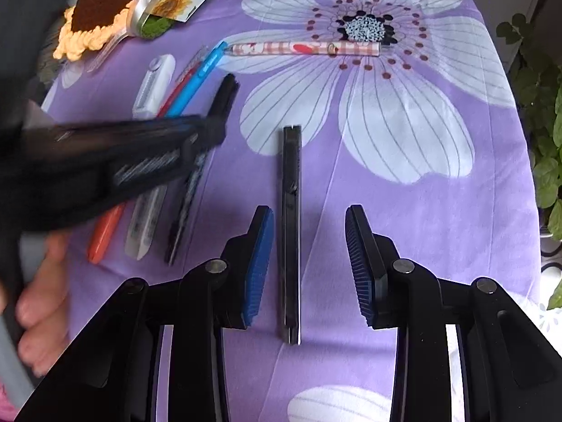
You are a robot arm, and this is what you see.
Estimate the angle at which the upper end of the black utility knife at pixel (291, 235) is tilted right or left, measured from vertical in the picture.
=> 0 deg
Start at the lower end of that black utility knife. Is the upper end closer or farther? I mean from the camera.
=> farther
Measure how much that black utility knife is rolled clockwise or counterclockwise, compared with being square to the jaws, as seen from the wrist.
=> 1 deg counterclockwise
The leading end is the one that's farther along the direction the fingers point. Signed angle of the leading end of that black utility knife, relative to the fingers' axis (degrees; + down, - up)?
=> -46
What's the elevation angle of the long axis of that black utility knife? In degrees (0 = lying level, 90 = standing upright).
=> 0 deg
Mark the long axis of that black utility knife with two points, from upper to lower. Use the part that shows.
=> (292, 125) and (291, 344)
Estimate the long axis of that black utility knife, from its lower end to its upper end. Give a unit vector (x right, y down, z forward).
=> [0.02, -0.97, 0.25]
